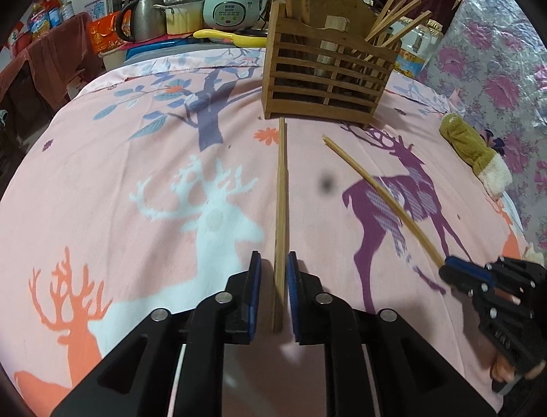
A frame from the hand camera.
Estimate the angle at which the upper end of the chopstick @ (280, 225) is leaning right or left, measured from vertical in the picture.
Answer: 1° right
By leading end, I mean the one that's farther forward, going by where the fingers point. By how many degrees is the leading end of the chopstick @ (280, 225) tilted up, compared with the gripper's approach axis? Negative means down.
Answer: 39
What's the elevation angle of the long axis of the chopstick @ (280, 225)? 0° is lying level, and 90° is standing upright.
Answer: 0°
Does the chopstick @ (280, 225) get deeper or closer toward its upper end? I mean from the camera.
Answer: Deeper
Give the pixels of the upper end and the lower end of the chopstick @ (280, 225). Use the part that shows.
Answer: (282, 116) and (277, 333)
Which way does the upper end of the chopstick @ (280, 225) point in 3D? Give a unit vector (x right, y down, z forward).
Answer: (0.04, -0.82, 0.56)
